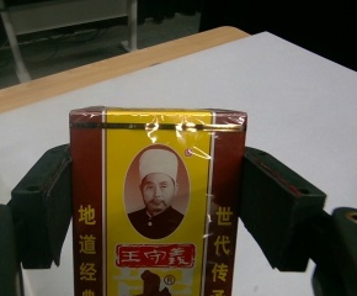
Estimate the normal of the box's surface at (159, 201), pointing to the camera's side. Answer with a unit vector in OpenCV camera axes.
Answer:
x=0.18, y=0.11, z=-0.98
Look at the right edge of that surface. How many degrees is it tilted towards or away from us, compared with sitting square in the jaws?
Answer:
0°
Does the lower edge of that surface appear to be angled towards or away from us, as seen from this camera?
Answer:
away from us
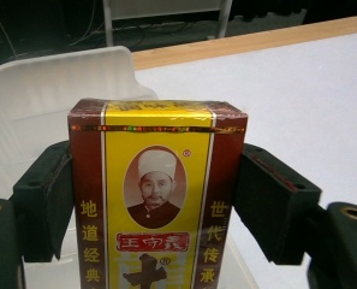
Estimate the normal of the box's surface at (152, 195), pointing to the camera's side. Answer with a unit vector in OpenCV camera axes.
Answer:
x=0.18, y=0.25, z=-0.95
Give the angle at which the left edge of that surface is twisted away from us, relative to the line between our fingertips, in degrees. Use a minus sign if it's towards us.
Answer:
0
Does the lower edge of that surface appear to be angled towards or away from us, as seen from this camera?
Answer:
away from us
